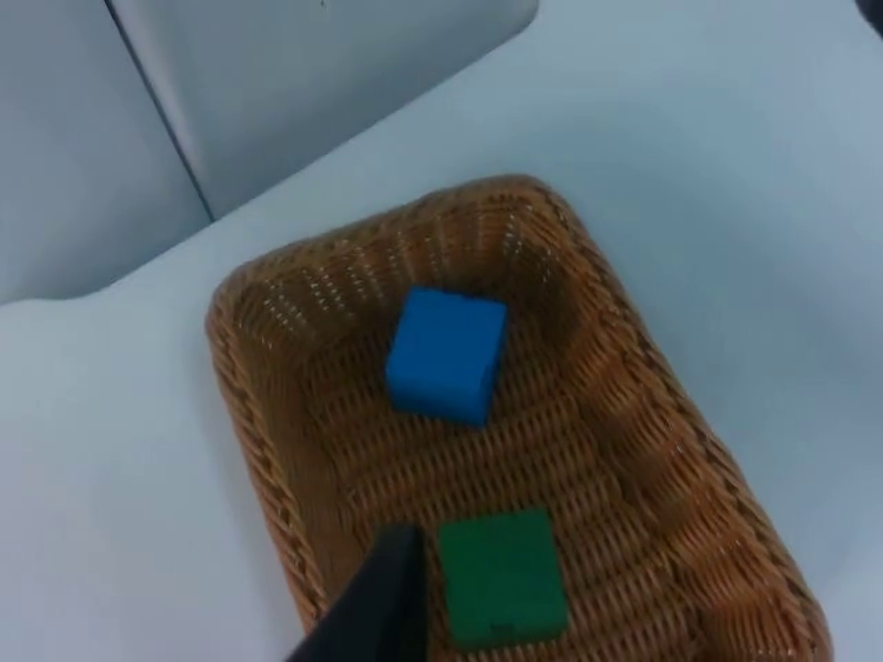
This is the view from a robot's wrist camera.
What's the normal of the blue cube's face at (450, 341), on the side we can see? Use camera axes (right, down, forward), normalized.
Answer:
x=-0.04, y=-0.44, z=-0.90
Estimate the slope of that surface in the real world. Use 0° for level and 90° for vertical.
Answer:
1 degree.
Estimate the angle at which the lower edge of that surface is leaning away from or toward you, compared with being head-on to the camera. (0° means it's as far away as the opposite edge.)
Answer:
25 degrees toward.
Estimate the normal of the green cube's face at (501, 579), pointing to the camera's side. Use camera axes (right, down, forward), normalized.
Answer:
x=-0.05, y=-0.47, z=-0.88
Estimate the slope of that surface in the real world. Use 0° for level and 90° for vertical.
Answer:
1 degree.
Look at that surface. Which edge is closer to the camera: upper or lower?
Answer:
Lower.
